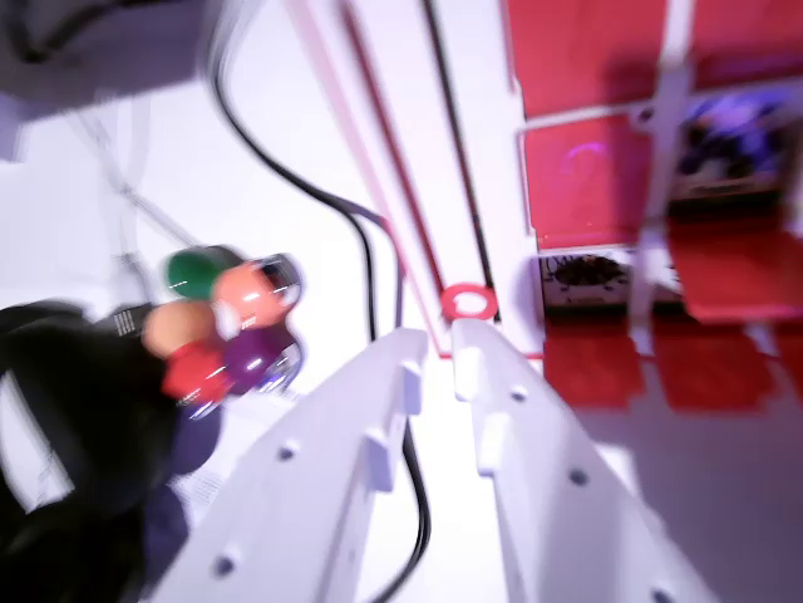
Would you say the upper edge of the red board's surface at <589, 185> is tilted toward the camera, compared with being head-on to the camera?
yes
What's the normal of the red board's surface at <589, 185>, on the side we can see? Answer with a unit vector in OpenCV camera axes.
(-0.17, 0.77, -0.61)
